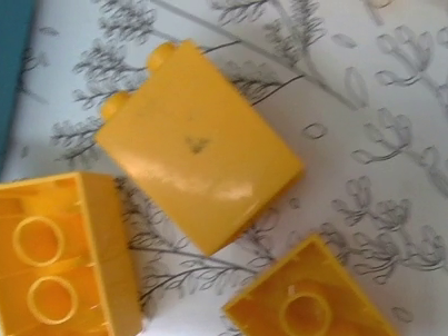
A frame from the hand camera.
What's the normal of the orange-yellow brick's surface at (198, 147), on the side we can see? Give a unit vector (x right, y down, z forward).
[-0.20, -0.05, -0.98]

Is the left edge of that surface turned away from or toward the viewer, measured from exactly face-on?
away

